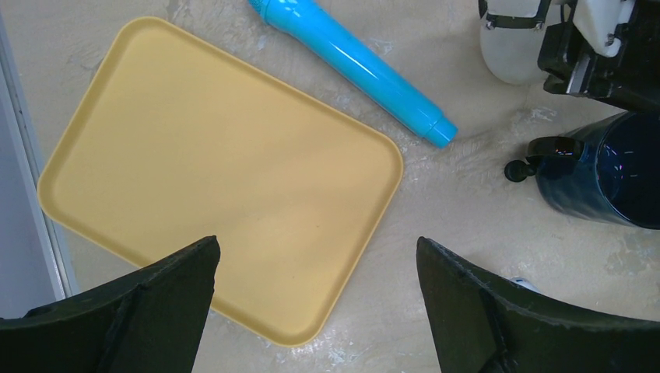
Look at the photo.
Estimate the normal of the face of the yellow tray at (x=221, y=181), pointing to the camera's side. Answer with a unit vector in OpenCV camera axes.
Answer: x=-0.04, y=-0.03, z=-1.00
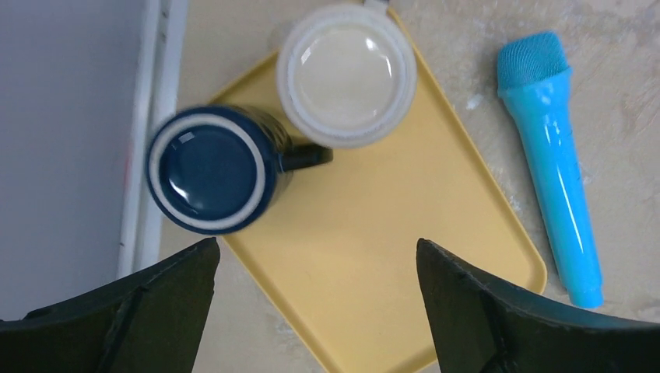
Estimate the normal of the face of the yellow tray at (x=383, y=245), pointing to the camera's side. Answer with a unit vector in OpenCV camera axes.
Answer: x=-0.02, y=0.18, z=-0.98
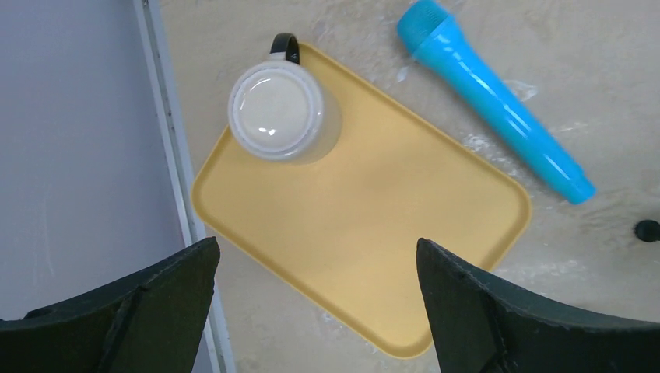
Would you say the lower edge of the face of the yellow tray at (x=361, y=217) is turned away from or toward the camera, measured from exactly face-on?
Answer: away
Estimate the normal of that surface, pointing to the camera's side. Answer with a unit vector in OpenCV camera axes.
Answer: x=-0.16, y=0.09, z=-0.98
